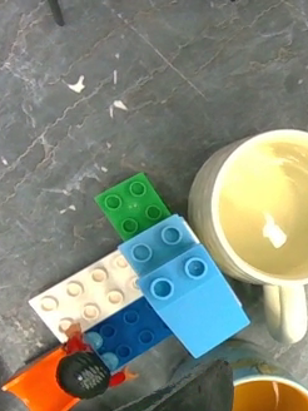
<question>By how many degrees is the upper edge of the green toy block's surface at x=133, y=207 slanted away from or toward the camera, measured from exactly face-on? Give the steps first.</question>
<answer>Normal (right, down, forward): [-0.01, -0.10, -0.99]
Result: 6° away.</answer>
